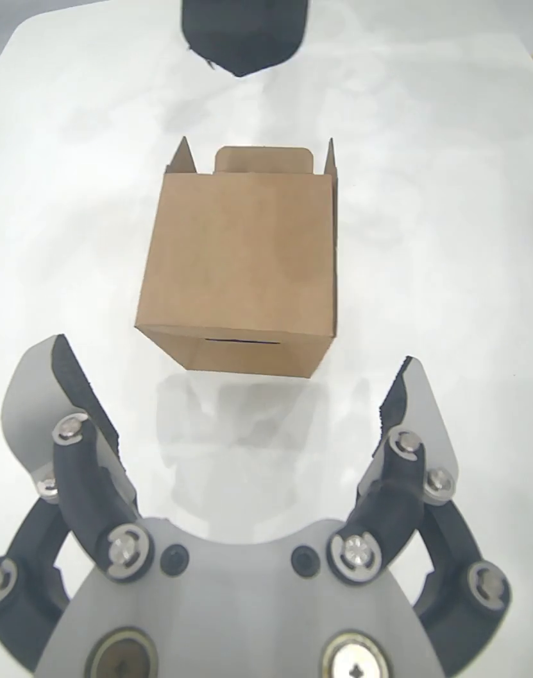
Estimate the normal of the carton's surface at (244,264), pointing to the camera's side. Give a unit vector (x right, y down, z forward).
[0.00, -0.32, -0.95]

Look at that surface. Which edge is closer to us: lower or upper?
lower

